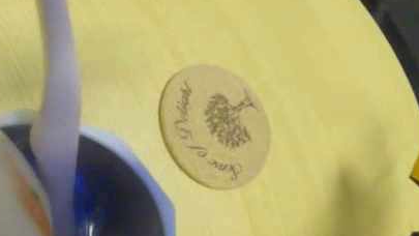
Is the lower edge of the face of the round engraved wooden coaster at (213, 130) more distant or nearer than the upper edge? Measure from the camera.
nearer
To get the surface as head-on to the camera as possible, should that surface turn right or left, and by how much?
turn it 35 degrees left
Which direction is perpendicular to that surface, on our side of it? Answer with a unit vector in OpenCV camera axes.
(0.55, -0.26, -0.79)
